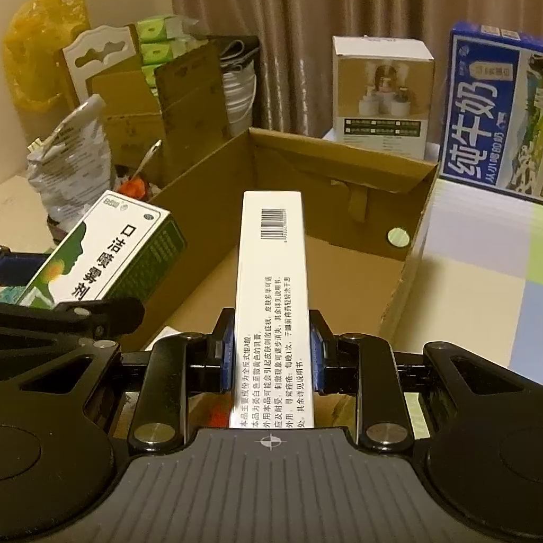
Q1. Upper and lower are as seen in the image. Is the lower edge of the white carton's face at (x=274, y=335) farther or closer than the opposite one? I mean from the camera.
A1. Closer

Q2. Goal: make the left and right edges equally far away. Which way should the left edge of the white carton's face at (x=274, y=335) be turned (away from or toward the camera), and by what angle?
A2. Turn it toward the camera by 1 degree

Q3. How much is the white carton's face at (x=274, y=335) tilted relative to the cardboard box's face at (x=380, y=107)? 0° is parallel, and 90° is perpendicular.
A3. 79 degrees

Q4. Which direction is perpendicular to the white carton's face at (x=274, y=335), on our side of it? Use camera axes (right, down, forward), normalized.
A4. [-0.02, -0.56, -0.83]

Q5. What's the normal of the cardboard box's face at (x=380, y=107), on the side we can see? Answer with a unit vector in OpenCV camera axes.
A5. [-0.13, 0.70, -0.70]

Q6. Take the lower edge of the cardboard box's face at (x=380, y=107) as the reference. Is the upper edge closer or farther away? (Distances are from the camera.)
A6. Closer

